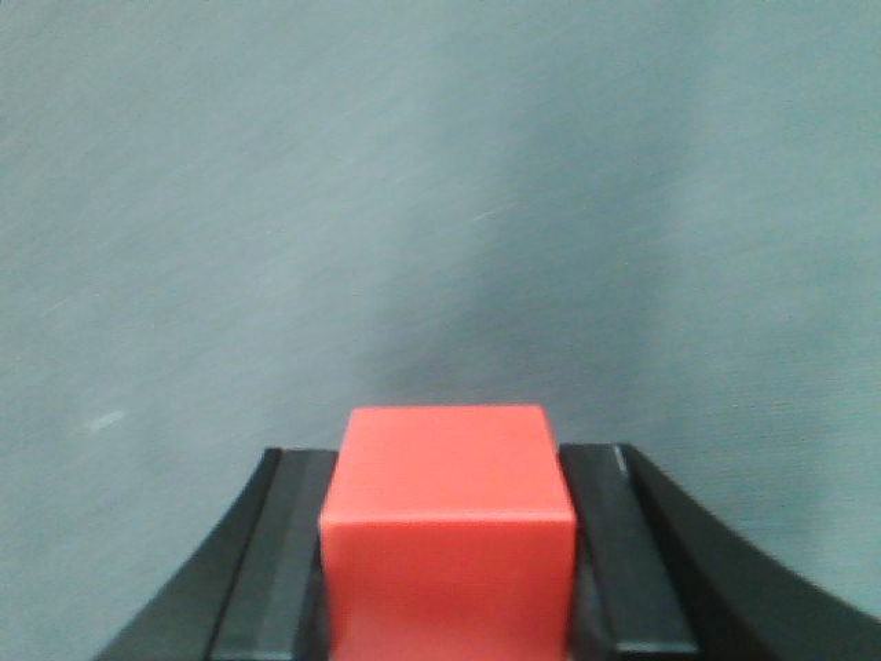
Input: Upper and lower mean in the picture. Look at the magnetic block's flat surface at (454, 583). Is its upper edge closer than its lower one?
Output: yes
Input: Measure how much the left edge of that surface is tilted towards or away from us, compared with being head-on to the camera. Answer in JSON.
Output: {"direction": "none", "degrees": 0}
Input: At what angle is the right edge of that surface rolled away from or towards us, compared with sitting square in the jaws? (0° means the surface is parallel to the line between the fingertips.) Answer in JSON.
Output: {"direction": "towards", "degrees": 2}
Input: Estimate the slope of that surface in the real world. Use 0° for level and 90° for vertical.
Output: 33°
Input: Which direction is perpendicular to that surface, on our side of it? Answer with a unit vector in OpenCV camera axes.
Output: x=-0.02, y=0.37, z=-0.93
